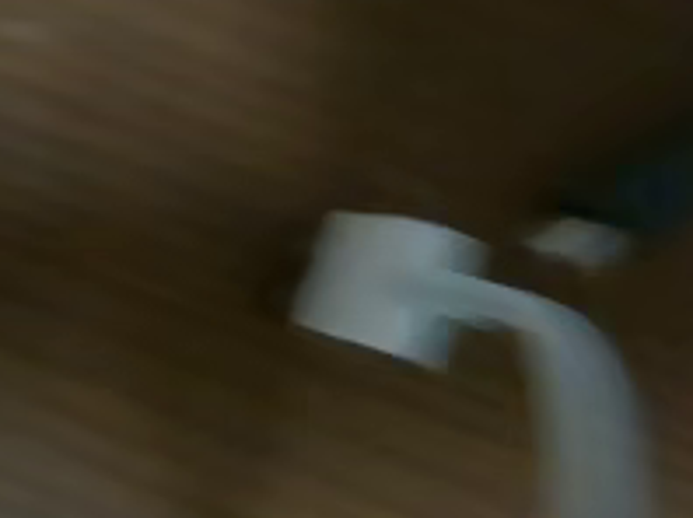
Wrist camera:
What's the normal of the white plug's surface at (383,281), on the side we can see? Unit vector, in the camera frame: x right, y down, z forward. [0.34, 0.00, -0.94]
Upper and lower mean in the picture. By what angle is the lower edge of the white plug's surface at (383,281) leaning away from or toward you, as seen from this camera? 1 degree away from me.
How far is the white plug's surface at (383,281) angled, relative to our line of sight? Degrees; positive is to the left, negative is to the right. -22
